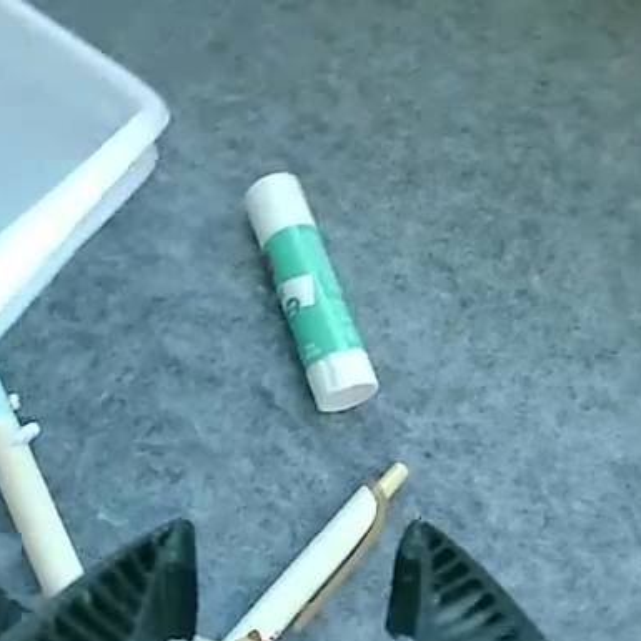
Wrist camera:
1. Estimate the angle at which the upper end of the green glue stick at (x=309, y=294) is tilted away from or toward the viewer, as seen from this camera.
Away from the viewer by 28°.
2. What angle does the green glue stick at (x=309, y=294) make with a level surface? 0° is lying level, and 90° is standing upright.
0°.
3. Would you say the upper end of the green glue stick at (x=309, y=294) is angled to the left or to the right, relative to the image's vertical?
To the left.
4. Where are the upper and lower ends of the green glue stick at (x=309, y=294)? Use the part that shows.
(x=266, y=176) and (x=351, y=408)
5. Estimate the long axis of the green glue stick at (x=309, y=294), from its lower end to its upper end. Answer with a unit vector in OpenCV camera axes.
(-0.32, -0.85, 0.43)
